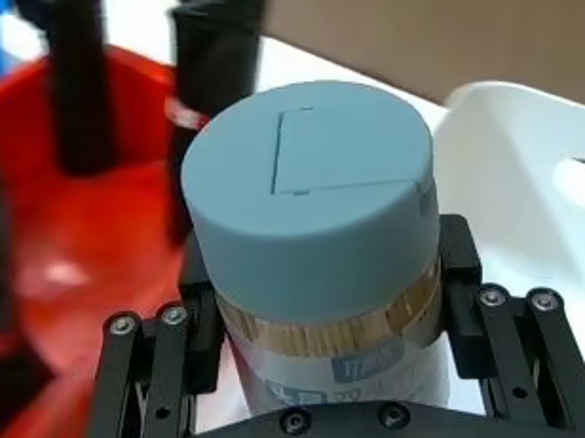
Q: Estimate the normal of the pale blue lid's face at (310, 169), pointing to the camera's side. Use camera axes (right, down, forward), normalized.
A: [-0.19, -0.72, -0.67]
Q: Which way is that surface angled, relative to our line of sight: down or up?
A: Up
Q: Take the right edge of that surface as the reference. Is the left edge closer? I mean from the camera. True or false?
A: False
